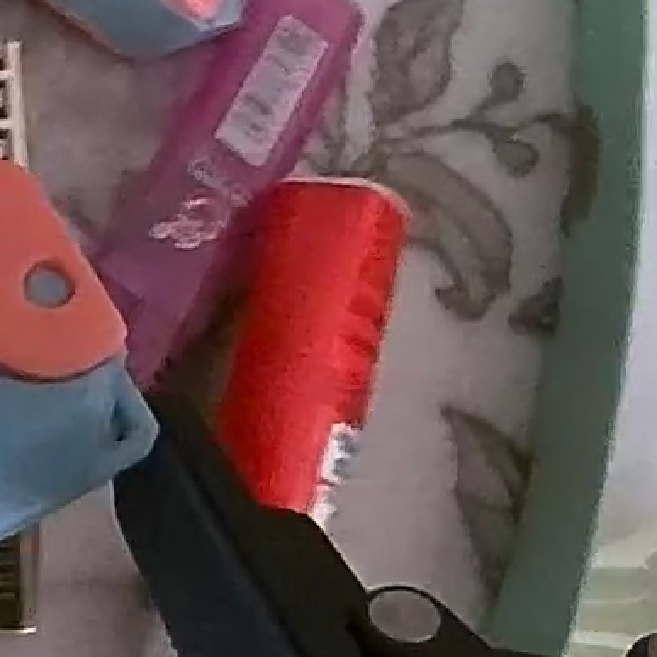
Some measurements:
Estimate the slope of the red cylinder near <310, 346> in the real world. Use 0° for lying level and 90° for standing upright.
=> 3°.
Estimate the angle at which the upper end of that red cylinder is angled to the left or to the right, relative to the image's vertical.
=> To the right by 12°.
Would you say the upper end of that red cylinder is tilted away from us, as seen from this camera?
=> Yes.
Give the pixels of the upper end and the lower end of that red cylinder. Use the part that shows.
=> <340, 178> and <269, 512>
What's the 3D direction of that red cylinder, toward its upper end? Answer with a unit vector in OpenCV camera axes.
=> [0.18, -0.95, 0.27]
